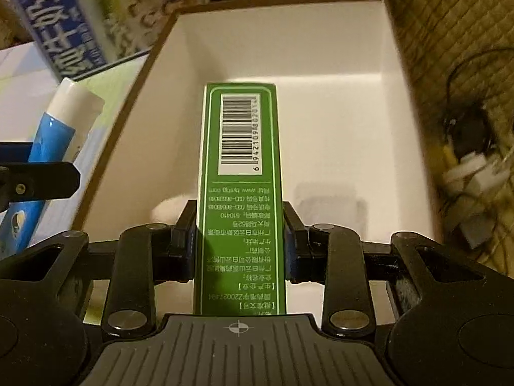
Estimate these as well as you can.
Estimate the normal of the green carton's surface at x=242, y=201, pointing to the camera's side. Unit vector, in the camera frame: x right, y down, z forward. x=0.04, y=-0.31, z=-0.95
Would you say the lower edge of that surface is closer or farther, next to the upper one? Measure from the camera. Closer.
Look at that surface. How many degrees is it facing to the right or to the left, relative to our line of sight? 0°.
